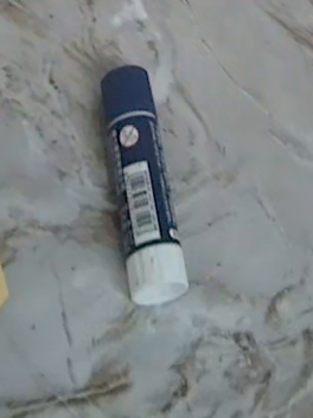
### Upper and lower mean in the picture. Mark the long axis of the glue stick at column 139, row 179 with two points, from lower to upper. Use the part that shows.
column 158, row 304 and column 122, row 66

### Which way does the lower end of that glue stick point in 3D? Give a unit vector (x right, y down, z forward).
[0.18, 0.91, -0.36]

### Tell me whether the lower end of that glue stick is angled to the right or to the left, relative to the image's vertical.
To the right.

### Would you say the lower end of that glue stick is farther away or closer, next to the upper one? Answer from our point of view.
Closer.

